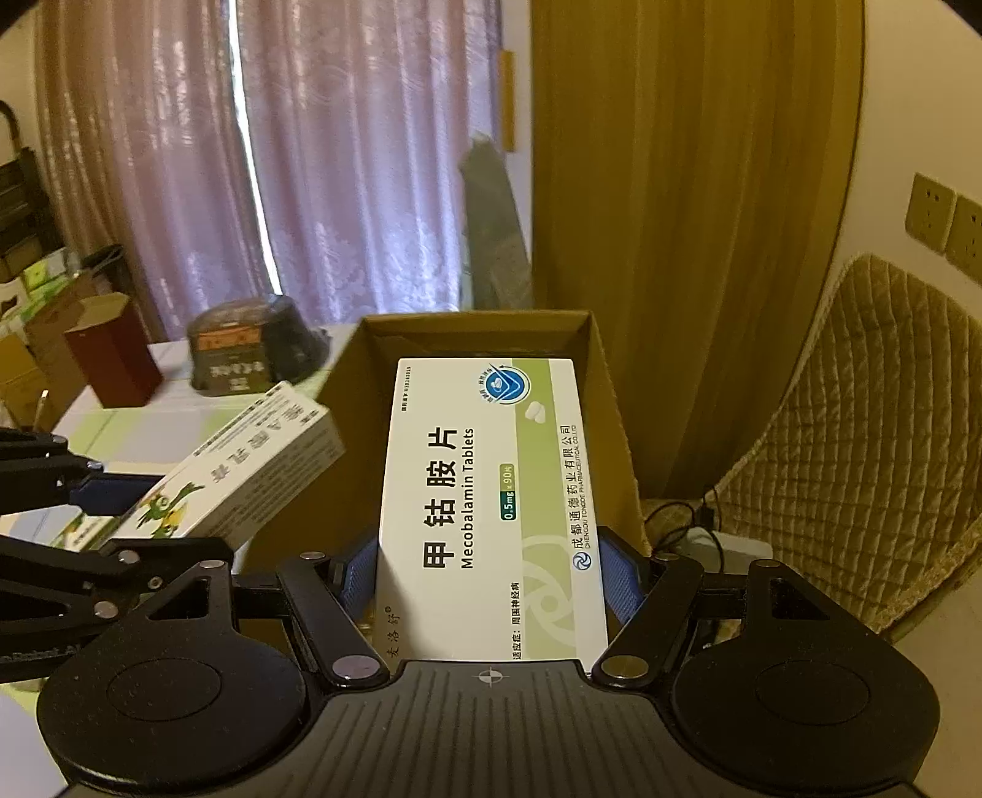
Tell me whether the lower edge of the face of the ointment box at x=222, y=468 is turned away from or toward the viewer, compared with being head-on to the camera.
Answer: toward
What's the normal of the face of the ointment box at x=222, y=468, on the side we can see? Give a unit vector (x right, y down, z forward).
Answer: x=-0.05, y=-0.73, z=-0.68
